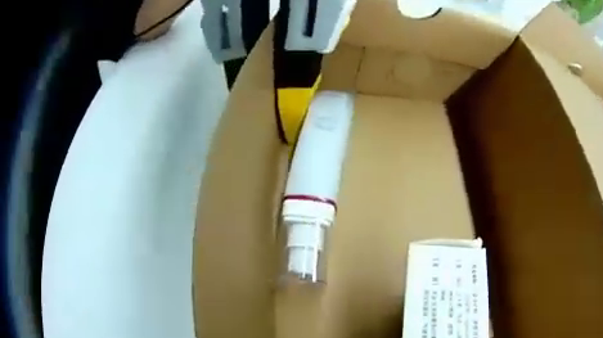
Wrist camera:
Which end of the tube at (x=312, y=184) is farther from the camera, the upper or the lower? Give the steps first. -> Ends: upper (x=334, y=90); lower (x=301, y=281)
Axis, lower to upper (right, down, forward): (0.17, -0.87, 0.47)
Result: the upper end
